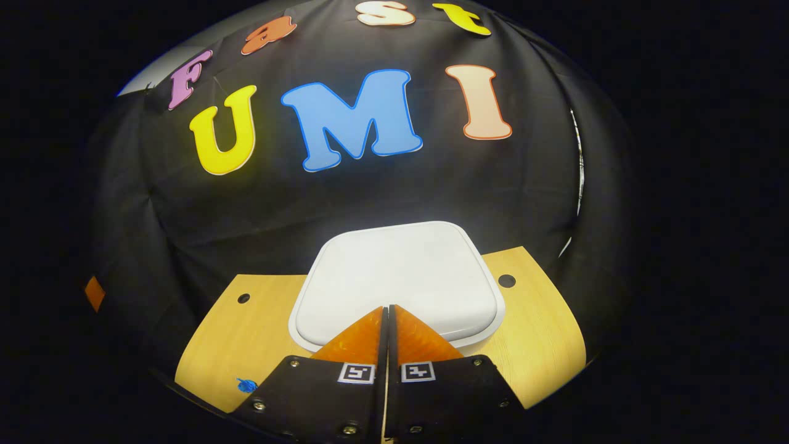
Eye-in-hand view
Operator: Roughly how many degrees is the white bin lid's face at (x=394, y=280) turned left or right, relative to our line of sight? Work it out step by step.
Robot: Normal (right, down, forward): (-0.13, -0.88, -0.46)
Result: Left by 10 degrees
